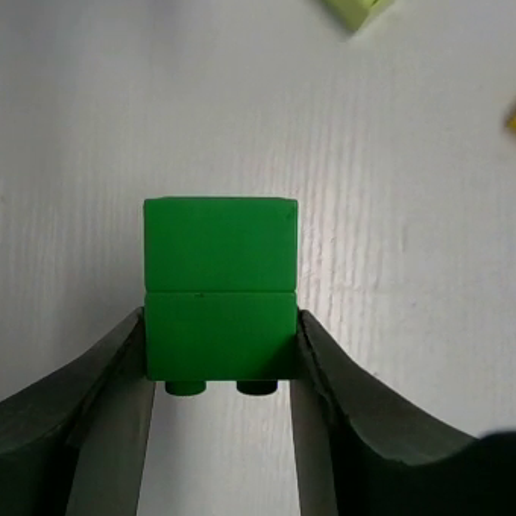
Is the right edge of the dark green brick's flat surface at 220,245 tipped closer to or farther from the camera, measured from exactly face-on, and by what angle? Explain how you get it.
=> Normal (right, down, forward): (0.07, 0.13, -0.99)
Result: 0 degrees
